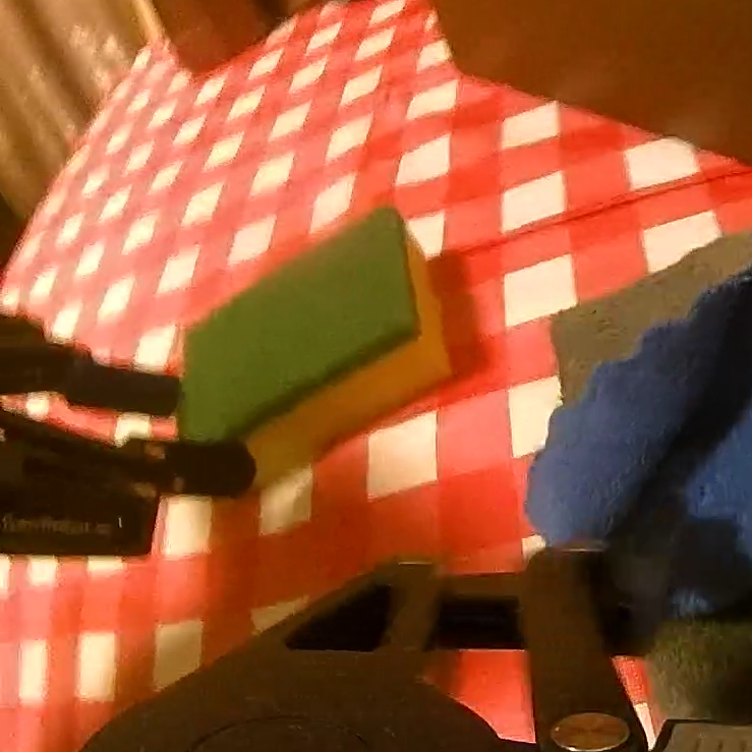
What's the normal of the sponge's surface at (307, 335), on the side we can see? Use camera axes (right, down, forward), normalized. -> x=-0.51, y=-0.56, z=-0.65
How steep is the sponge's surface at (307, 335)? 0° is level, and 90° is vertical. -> 0°
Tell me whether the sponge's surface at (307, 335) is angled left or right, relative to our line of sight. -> Left
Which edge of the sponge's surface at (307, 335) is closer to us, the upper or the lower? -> Lower
